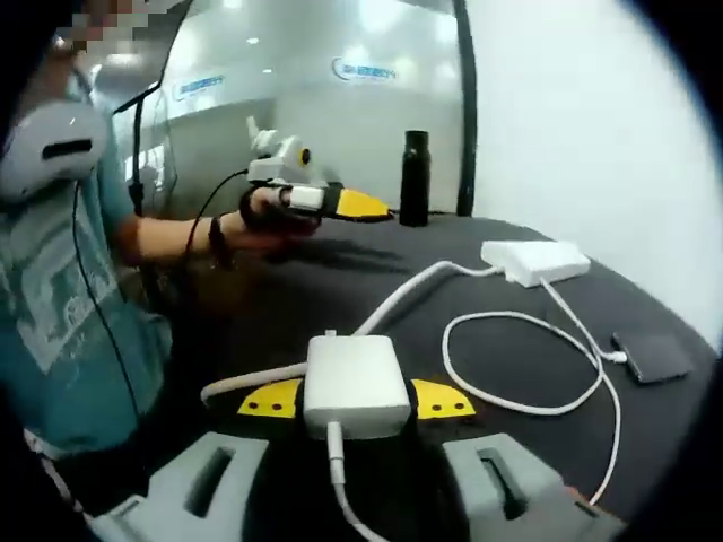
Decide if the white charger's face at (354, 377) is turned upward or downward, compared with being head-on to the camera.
Up

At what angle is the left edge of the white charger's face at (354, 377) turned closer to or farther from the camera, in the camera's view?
0 deg

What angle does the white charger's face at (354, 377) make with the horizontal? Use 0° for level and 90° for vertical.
3 deg

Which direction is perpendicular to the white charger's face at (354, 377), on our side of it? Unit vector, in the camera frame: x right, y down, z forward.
x=0.01, y=-0.94, z=-0.35

